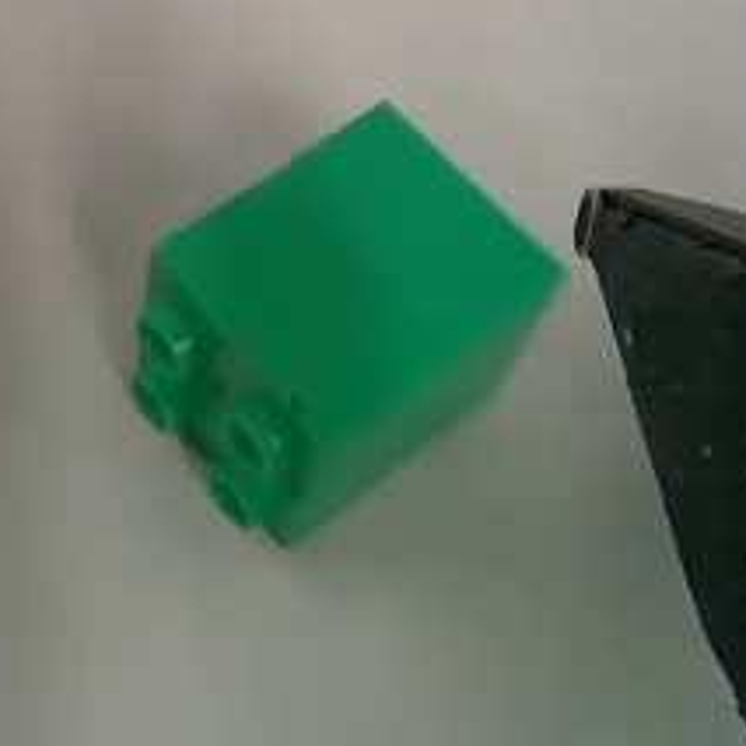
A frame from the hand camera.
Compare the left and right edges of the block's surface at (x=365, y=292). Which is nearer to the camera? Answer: left
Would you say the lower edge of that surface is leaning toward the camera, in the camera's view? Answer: yes
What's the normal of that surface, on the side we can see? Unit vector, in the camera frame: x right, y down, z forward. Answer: (0.15, -0.44, -0.89)
